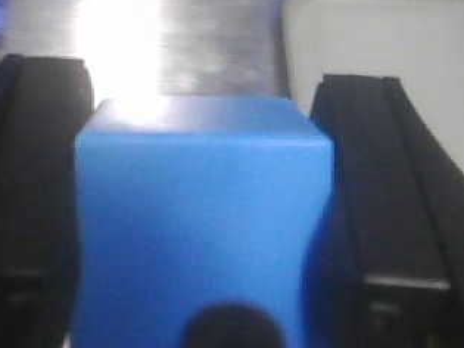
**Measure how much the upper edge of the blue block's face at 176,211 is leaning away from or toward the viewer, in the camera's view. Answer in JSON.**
{"direction": "toward", "degrees": 25}

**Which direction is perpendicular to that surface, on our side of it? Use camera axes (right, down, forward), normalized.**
(0.15, 0.37, -0.92)

